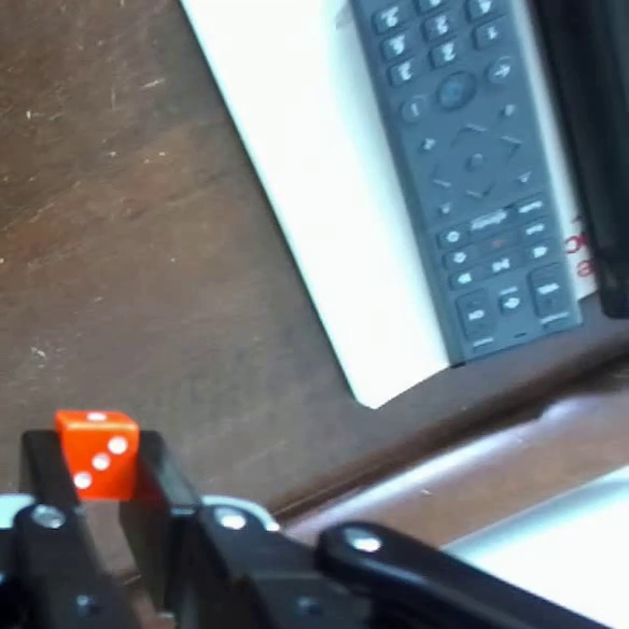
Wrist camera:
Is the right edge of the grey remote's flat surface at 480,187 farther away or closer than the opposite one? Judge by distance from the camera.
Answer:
farther away
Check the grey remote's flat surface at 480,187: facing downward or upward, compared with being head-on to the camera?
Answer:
down
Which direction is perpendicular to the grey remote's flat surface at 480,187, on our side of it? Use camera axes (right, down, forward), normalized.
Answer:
(0.23, 0.39, -0.89)
